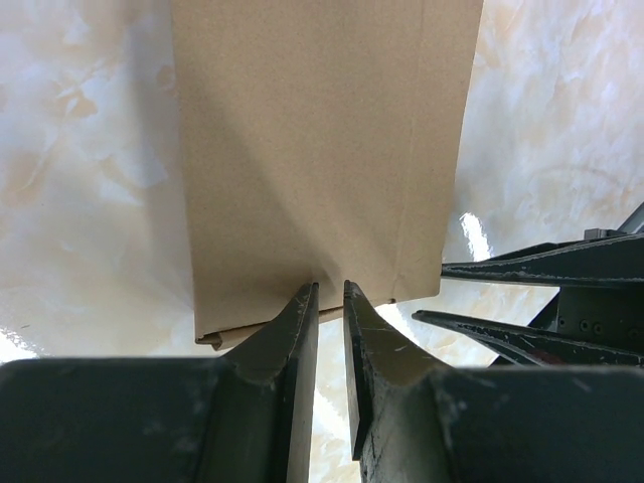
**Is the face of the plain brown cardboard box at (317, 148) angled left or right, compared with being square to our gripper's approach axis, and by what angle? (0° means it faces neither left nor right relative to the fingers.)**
30° right

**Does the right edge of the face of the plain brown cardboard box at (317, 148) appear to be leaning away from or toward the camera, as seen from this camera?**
away from the camera

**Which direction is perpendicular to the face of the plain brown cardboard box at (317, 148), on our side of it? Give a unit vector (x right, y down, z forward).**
x=0.42, y=0.30, z=-0.86

